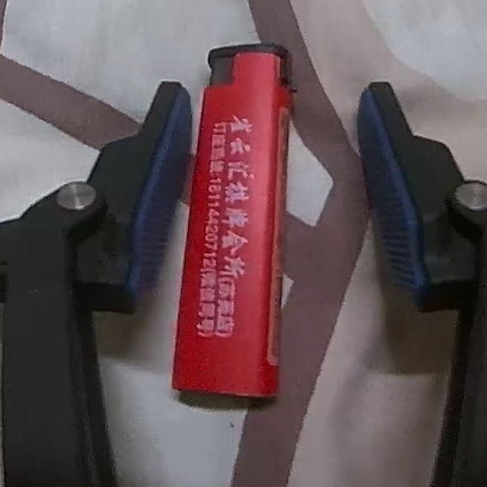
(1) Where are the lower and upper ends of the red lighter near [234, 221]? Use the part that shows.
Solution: [217, 394] and [252, 43]
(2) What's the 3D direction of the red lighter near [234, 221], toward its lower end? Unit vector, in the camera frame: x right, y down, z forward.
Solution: (-0.09, 0.98, -0.18)
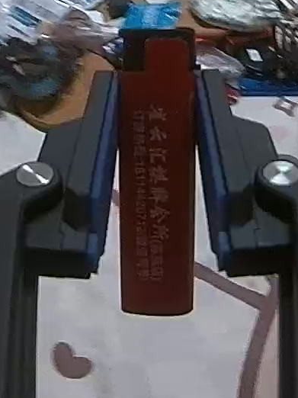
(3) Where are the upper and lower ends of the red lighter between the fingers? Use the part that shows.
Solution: [154, 28] and [160, 316]
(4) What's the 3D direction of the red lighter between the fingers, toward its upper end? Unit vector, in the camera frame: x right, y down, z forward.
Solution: (-0.02, -0.96, -0.28)
